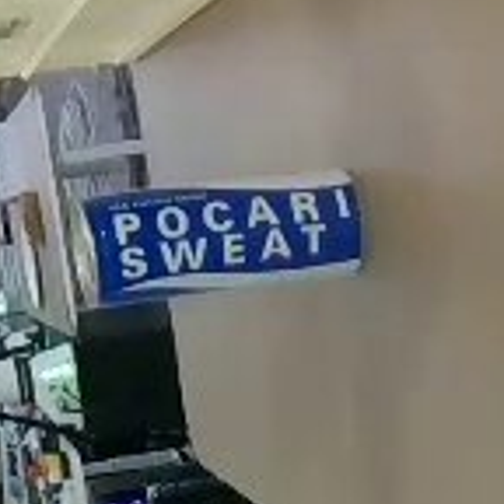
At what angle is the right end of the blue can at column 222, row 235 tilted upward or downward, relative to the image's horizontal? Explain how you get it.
Ends: right column 362, row 224; left column 81, row 251
Result: 5 degrees up
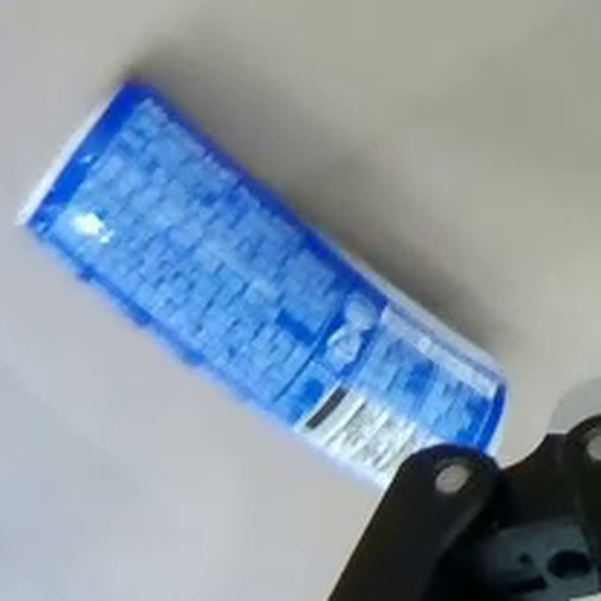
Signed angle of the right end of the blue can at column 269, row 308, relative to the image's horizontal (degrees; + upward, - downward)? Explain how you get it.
Ends: right column 491, row 448; left column 63, row 146
Result: -35
